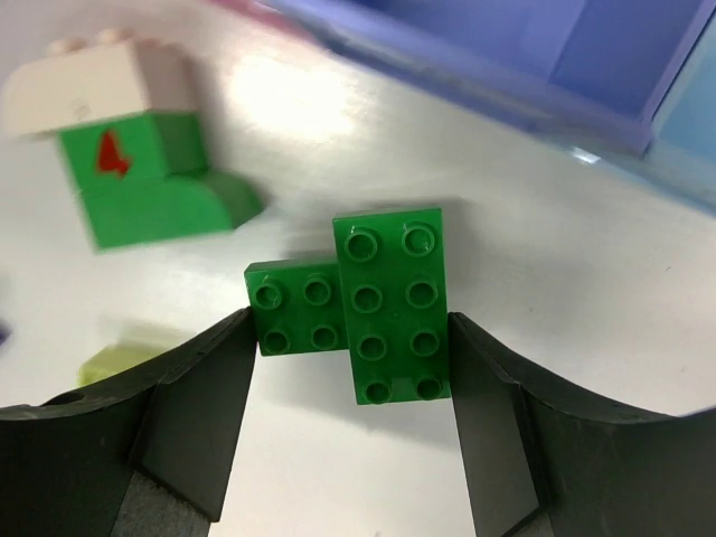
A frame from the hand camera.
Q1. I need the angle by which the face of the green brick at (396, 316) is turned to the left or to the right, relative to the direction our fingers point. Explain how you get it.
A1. Normal (right, down, forward): x=-0.03, y=0.25, z=-0.97
Fingers: x=0.02, y=-0.77, z=0.64
Result: 0°

